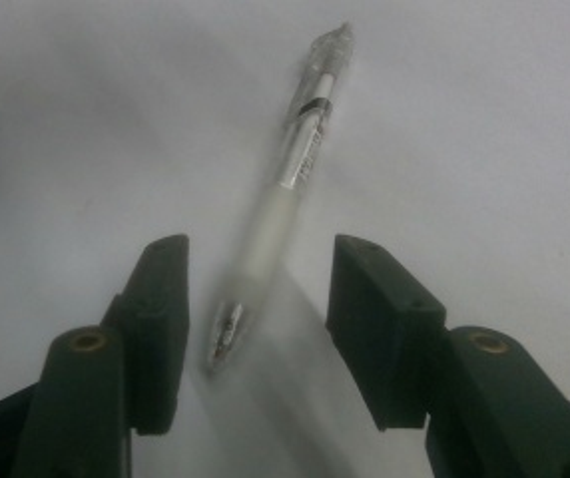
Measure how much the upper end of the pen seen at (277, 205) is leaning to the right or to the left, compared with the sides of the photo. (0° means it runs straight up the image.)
Right by 20 degrees
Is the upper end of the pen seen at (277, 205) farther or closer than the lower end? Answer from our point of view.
Farther
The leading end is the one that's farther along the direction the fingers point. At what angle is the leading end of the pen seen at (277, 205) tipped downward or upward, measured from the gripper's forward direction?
Up by 41 degrees
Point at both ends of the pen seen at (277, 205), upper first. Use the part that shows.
(342, 23) and (216, 371)
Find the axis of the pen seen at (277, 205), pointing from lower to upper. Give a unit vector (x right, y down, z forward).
[0.27, -0.80, 0.53]
